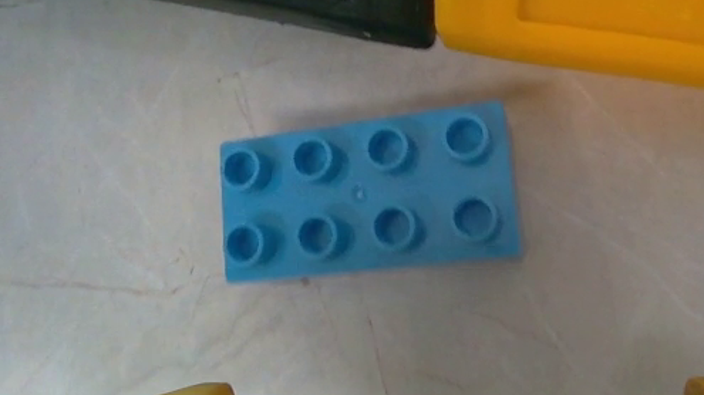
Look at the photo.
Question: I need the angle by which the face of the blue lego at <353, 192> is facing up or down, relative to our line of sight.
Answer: up by 9°

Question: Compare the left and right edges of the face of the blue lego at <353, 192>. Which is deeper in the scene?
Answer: left

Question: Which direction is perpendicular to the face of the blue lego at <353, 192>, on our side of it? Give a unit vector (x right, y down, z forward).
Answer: (-0.35, -0.14, -0.93)

